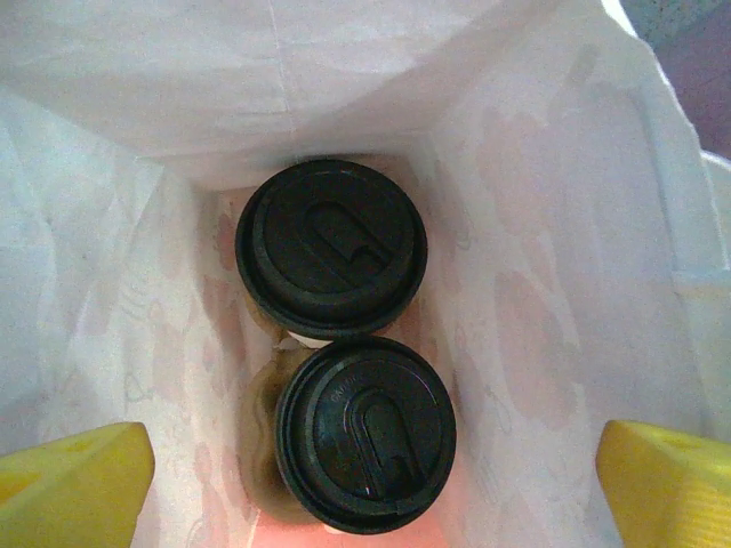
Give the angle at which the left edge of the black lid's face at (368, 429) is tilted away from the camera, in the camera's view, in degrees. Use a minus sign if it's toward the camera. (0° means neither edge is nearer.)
-9
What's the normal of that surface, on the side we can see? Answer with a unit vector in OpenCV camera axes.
[0.15, -0.26, -0.95]
